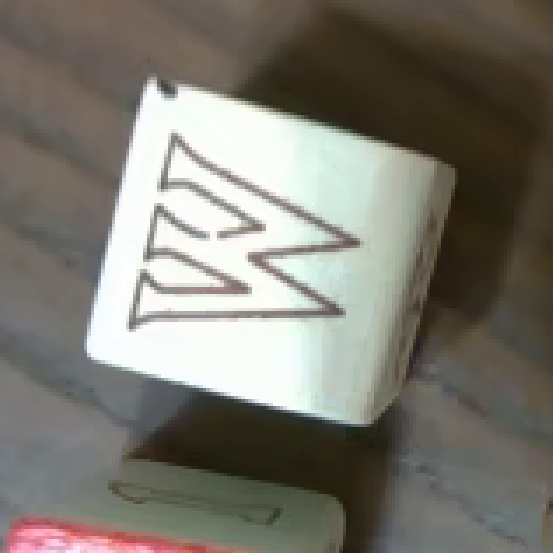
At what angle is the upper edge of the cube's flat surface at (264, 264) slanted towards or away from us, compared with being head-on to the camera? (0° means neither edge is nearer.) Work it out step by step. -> Normal (right, down, forward): (-0.25, 0.06, -0.97)
Result: 3° towards us
